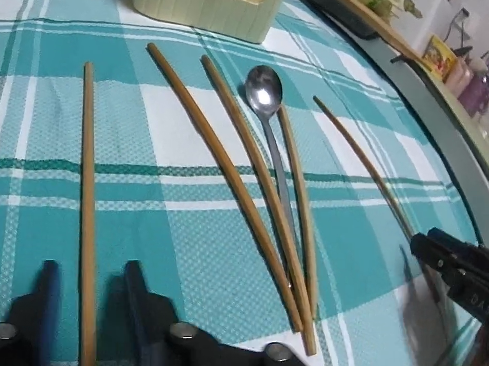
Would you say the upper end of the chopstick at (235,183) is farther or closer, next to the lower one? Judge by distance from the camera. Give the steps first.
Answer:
Ends: upper (148,44); lower (300,332)
Axis, lower to upper (right, down, forward): (-0.45, -0.80, 0.39)
Result: Farther
